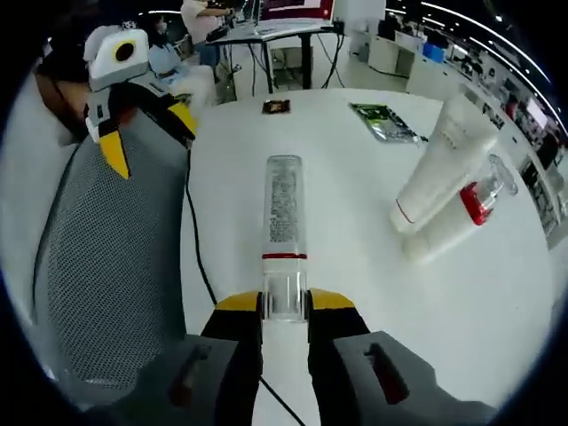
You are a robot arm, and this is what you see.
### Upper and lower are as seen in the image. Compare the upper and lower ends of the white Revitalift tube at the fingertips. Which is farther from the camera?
Upper.

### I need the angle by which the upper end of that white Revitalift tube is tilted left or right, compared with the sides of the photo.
Left by 1°.

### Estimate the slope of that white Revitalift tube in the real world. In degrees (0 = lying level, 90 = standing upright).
5°.

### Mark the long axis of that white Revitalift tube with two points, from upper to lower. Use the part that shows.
(x=283, y=155) and (x=285, y=321)

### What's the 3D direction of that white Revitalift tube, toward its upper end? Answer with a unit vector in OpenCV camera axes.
x=-0.01, y=-0.91, z=0.41

